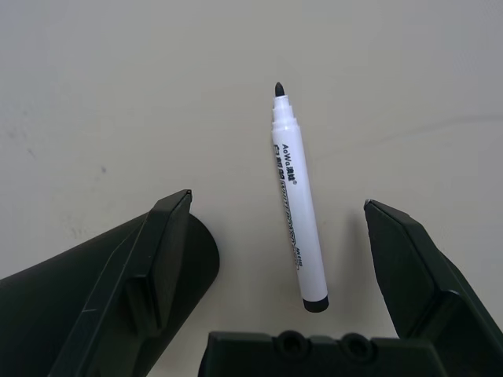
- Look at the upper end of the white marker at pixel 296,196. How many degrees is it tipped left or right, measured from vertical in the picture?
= Left by 10°
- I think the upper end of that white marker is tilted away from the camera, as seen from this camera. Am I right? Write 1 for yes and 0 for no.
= 0
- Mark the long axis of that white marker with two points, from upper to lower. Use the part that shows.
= 276,83 and 316,312
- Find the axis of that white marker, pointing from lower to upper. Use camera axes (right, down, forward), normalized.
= (-0.20, -0.96, -0.22)
